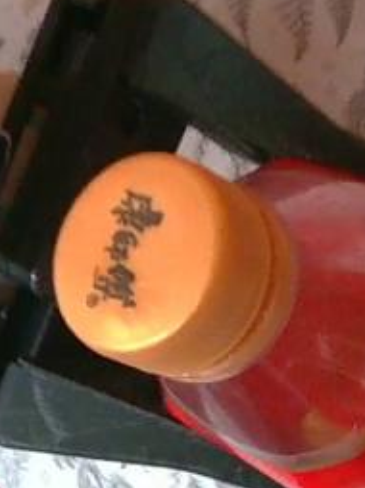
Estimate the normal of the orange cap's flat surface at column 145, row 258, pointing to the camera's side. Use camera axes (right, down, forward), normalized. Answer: [-0.43, -0.19, -0.88]
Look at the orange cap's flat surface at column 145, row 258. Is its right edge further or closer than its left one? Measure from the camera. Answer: Closer
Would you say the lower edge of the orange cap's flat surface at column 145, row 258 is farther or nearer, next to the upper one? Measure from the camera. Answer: Nearer
